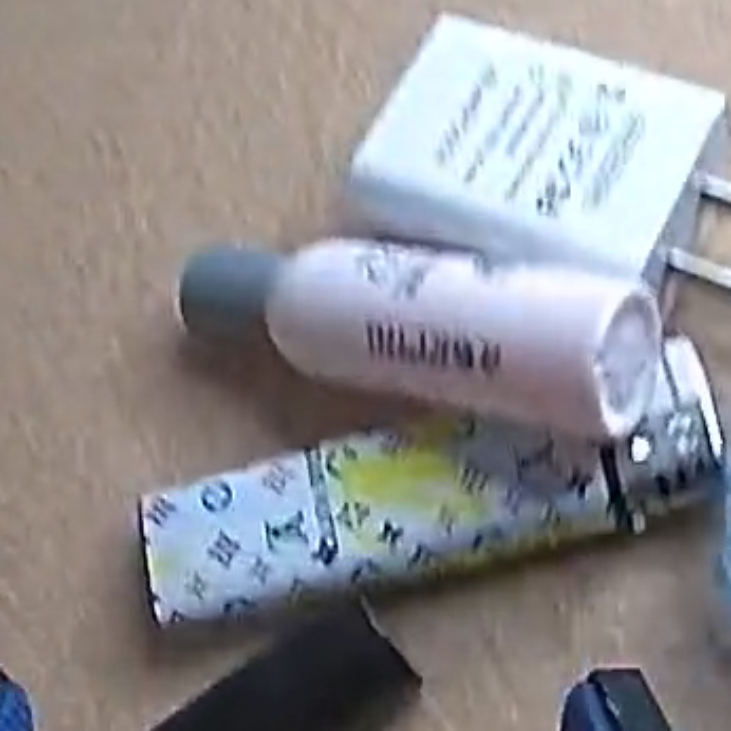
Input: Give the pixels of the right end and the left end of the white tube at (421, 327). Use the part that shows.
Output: (660, 383) and (181, 273)
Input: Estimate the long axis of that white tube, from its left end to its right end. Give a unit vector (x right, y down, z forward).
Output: [0.79, 0.20, -0.58]
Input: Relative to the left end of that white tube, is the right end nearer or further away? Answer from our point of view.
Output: nearer
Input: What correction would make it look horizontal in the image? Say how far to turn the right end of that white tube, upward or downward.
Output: turn it upward by 13°
